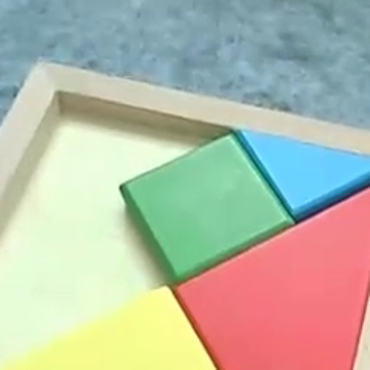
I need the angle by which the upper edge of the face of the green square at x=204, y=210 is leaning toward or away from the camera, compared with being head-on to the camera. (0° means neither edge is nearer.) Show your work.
Normal (right, down, forward): x=-0.12, y=-0.57, z=-0.81
Result: 33° away

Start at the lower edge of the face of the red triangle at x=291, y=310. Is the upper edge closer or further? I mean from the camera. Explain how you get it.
Normal (right, down, forward): x=-0.11, y=-0.56, z=-0.82
Result: further

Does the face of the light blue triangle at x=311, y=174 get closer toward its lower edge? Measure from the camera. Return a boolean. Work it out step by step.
Normal (right, down, forward): x=-0.10, y=-0.59, z=-0.80
Result: true

